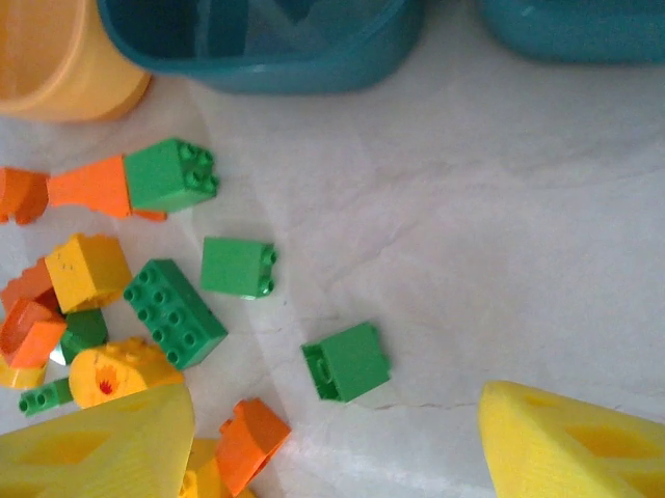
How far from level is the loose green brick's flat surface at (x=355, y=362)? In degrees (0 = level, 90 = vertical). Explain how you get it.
Normal (right, down, forward): [0.41, -0.28, -0.87]
Up: [-0.32, -0.01, -0.95]
Result: 46°.
